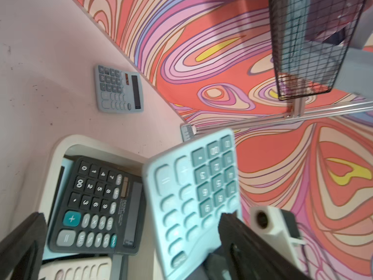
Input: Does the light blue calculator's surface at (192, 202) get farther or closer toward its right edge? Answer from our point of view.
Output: farther
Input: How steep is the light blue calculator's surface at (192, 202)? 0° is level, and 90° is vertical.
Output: 27°
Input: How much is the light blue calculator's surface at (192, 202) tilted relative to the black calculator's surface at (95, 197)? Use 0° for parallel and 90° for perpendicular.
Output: 21°
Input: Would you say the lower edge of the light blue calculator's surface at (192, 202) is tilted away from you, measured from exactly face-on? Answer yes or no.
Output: yes
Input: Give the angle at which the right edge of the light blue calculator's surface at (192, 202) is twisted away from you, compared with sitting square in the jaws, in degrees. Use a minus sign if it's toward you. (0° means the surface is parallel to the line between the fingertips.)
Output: 28
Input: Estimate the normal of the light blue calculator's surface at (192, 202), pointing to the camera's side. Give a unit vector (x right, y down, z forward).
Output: [0.68, 0.07, -0.73]
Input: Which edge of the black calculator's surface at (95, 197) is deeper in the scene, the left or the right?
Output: right
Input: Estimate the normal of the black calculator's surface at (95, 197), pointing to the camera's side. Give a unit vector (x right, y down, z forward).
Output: [0.84, -0.18, -0.51]
